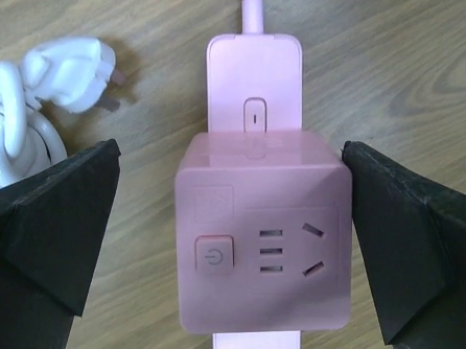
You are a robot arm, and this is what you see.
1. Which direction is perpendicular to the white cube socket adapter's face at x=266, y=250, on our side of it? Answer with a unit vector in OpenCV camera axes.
[0.02, 0.27, -0.96]
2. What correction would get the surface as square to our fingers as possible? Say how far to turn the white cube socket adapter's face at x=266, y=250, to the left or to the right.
turn it 5 degrees left
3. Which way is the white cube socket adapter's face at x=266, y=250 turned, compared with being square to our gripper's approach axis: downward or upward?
up
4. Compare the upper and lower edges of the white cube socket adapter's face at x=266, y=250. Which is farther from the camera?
lower
